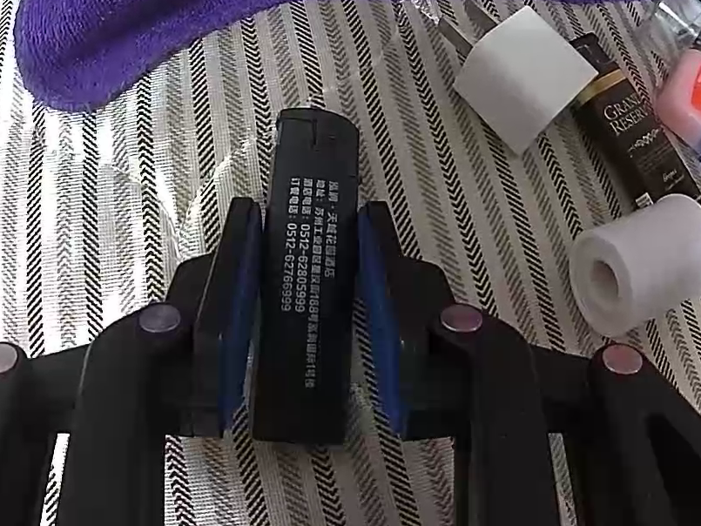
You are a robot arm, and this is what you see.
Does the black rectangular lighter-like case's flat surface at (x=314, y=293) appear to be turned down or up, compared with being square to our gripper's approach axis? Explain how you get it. Normal (right, down, forward): (0.23, -0.17, -0.96)
Fingers: (-0.09, -0.57, 0.82)
Result: up
